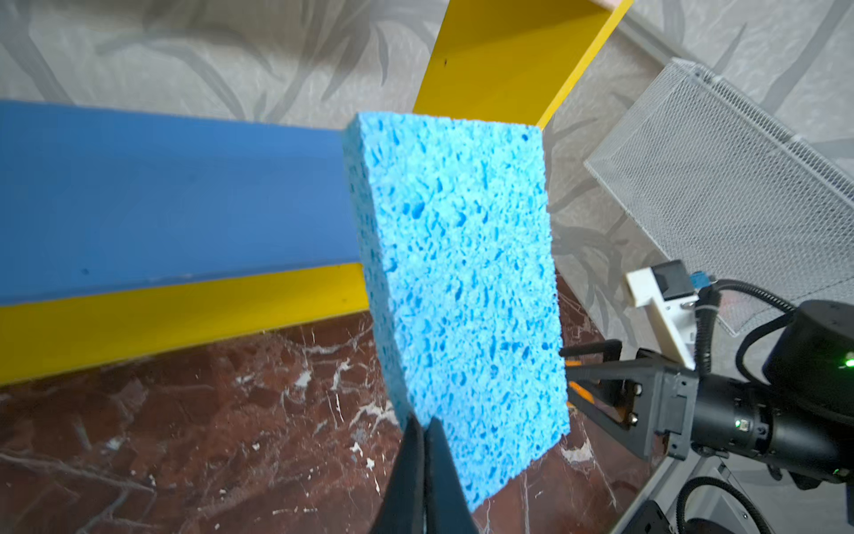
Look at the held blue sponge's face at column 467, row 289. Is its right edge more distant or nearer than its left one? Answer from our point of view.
More distant
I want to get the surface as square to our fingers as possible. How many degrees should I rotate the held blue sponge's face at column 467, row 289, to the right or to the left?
Turn it left by 33°
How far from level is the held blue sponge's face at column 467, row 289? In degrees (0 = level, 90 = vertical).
33°
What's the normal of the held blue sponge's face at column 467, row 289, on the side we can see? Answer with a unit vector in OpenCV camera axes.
x=0.51, y=-0.01, z=-0.86
